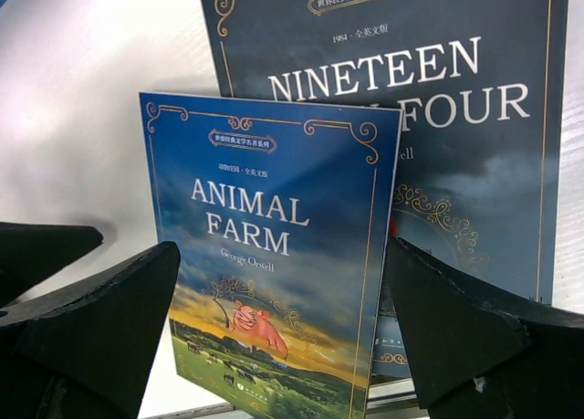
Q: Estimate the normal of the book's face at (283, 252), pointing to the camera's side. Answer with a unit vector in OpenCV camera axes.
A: [-0.47, 0.34, -0.81]
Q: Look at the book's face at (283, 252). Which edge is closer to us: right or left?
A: right
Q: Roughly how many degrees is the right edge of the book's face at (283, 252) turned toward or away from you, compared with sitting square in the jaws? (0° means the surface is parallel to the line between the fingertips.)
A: 28 degrees toward
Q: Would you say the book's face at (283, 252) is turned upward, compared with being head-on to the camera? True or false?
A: false
